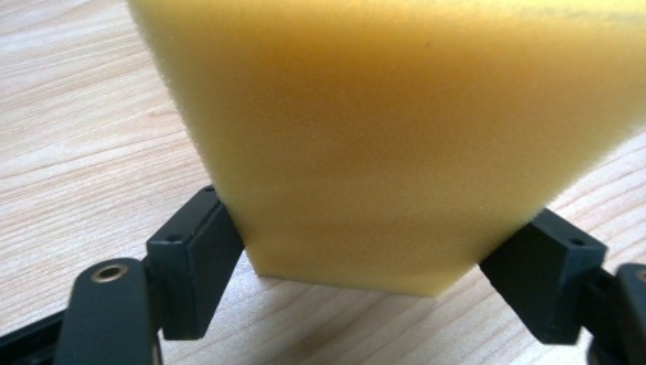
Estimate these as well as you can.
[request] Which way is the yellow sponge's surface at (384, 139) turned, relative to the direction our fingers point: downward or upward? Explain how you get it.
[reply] Normal (right, down, forward): x=-0.10, y=0.82, z=-0.56
Fingers: x=0.00, y=-0.30, z=0.95
Result: Down
